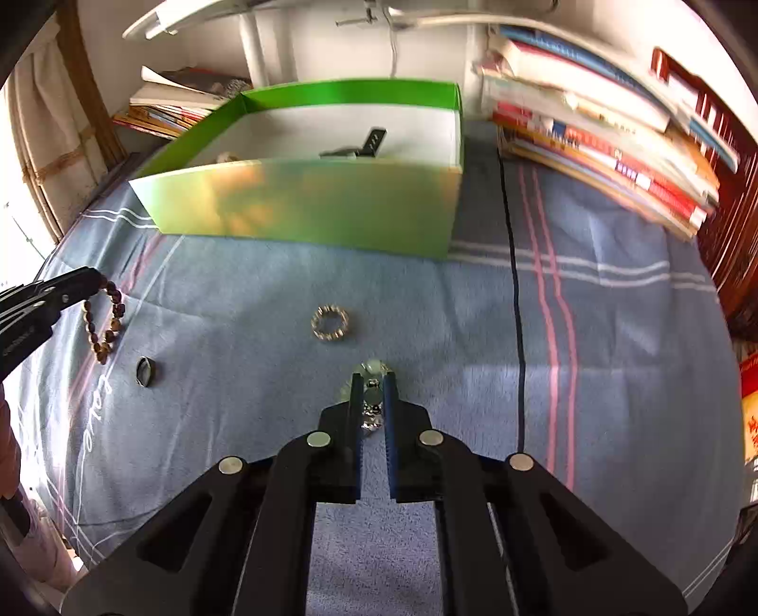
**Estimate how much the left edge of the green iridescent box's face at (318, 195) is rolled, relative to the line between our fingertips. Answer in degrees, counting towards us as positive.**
-13

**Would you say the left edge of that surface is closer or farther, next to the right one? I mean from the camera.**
Farther

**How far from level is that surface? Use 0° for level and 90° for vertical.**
89 degrees

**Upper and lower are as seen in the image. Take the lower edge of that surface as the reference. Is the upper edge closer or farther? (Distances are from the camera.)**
Closer

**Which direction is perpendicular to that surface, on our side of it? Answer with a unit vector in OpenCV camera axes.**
[-0.21, 0.84, -0.50]

